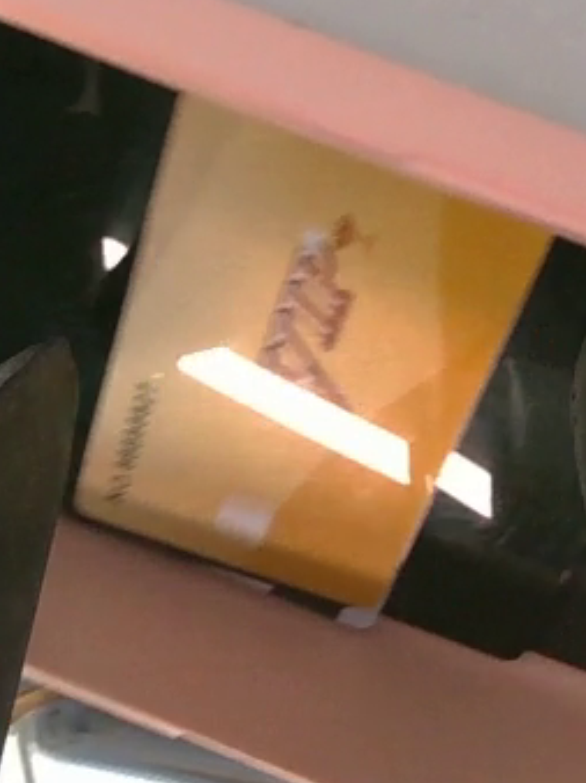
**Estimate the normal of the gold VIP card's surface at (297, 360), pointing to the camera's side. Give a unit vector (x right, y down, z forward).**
(-0.15, 0.52, -0.84)

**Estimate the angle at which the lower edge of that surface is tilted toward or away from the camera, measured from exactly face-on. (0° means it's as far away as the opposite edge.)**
30 degrees away from the camera.

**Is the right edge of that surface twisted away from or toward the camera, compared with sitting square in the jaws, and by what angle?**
7 degrees toward the camera.

